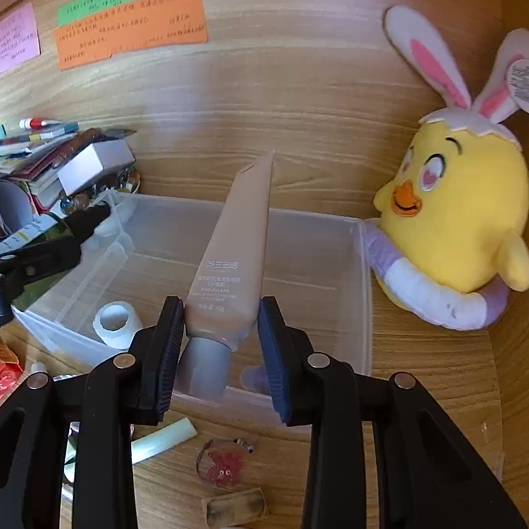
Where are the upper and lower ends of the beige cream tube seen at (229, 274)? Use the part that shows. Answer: (260, 149) and (195, 397)
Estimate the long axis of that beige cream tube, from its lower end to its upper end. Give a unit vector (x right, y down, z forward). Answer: x=0.14, y=-0.81, z=0.56
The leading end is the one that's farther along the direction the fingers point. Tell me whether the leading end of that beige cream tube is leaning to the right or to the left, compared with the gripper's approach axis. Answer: right
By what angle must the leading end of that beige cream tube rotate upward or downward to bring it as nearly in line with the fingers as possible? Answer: turn it 36 deg down
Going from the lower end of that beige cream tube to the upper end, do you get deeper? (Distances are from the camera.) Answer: yes
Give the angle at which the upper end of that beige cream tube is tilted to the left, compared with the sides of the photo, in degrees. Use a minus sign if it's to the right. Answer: -15
